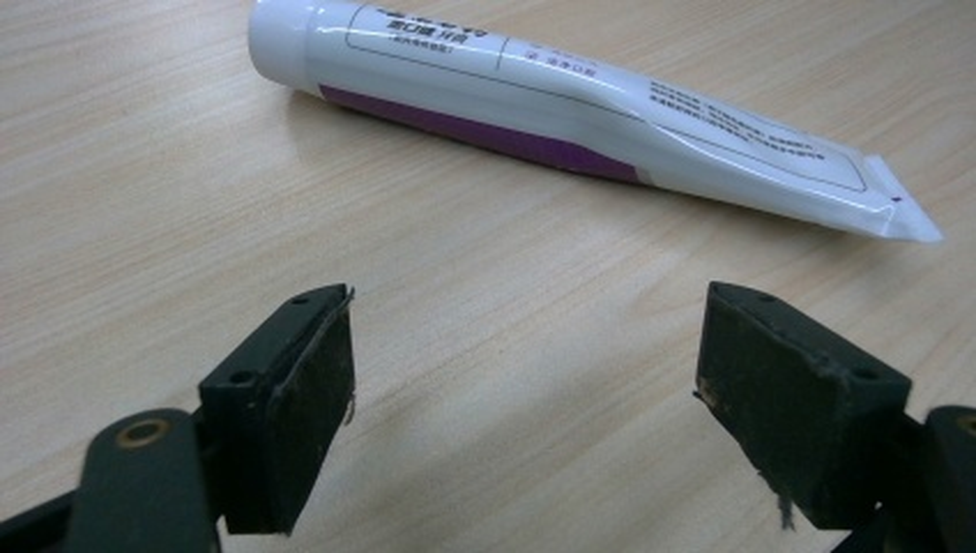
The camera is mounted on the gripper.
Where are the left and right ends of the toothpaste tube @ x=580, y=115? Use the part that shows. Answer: x=249, y=27 and x=953, y=217
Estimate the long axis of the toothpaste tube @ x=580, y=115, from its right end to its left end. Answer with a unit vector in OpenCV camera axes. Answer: (-0.96, -0.28, 0.06)
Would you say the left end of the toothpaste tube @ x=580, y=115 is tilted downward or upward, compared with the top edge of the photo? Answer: Up.
